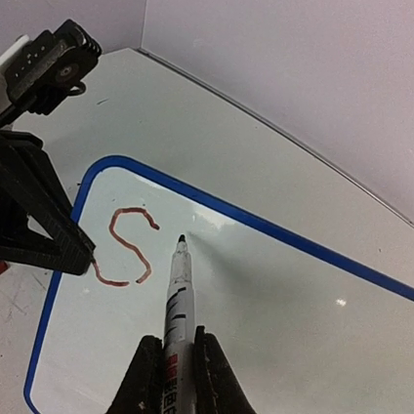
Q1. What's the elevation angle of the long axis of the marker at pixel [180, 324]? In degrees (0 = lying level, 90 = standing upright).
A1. 25 degrees.

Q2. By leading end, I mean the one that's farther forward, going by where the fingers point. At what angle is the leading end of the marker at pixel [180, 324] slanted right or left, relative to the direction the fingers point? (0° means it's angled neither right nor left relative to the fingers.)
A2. Right by 2 degrees.

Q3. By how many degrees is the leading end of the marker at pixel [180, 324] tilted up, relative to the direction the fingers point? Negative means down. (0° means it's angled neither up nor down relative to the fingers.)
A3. -7

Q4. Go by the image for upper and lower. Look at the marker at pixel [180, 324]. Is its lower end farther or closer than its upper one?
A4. Closer.

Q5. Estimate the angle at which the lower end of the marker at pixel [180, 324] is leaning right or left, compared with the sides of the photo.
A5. Left by 1 degree.

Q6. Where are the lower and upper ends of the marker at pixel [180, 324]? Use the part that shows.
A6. [177, 413] and [182, 234]

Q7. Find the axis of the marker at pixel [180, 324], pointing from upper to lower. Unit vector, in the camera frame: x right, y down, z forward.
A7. [0.06, 0.41, -0.91]

